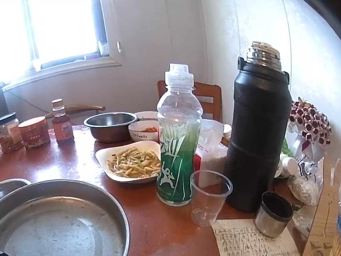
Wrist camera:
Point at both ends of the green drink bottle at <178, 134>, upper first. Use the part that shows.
<179, 64> and <172, 205>
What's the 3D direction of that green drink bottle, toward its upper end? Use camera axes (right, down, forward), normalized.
[0.05, -0.97, -0.23]
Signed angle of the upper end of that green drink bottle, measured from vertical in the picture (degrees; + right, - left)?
3
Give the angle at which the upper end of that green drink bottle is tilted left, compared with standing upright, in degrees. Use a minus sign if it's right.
0
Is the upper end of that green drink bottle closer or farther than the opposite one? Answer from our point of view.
closer
